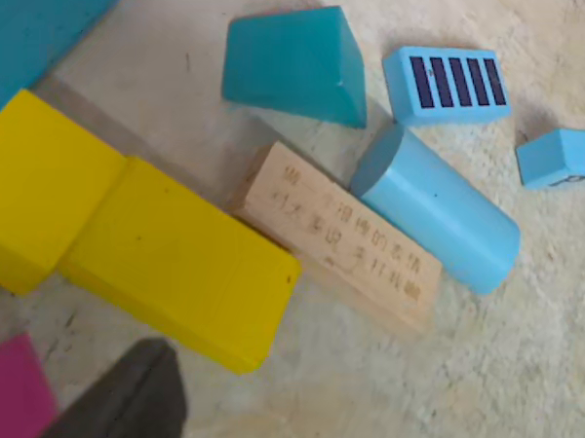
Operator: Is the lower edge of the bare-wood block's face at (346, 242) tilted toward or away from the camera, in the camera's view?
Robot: Toward the camera.
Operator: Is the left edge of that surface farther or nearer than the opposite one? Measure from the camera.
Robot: Nearer.
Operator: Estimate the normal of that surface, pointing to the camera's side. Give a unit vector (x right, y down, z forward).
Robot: [0.47, -0.21, -0.86]
